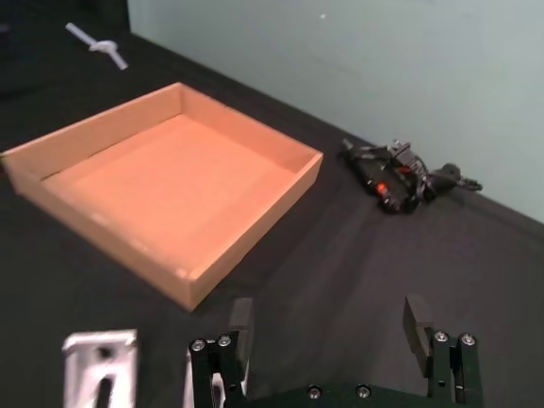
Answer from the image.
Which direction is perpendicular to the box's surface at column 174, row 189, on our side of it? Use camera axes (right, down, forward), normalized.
(0.16, -0.71, -0.69)

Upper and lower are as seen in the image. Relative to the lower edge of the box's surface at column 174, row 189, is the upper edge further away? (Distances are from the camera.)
yes

